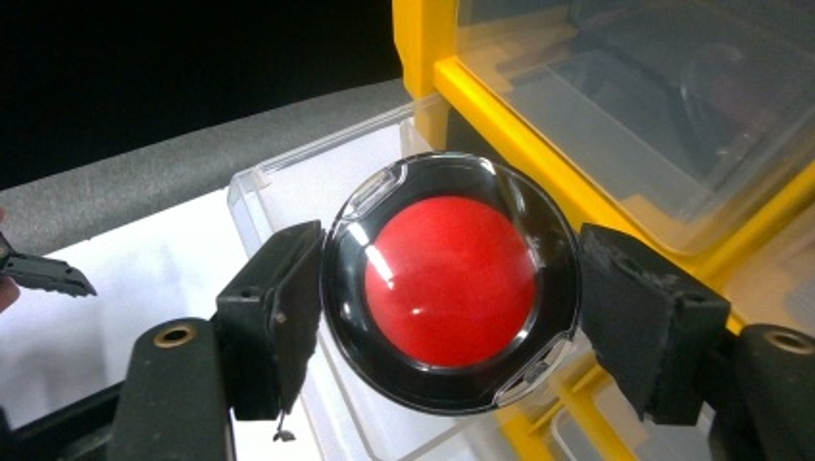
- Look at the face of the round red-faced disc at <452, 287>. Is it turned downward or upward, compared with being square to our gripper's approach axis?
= Up
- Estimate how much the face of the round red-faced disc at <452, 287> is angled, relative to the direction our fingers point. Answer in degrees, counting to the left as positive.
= 3
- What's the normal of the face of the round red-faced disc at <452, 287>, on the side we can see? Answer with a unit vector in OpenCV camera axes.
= [-0.03, -0.12, -0.99]
